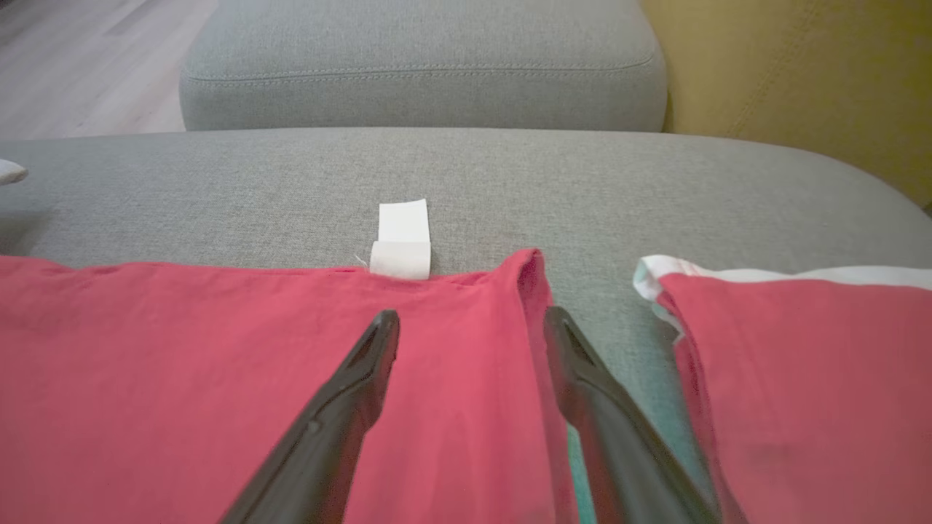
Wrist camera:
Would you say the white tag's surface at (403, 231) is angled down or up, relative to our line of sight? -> Up
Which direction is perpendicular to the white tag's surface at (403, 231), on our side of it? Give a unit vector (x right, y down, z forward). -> [0.01, -0.69, -0.72]
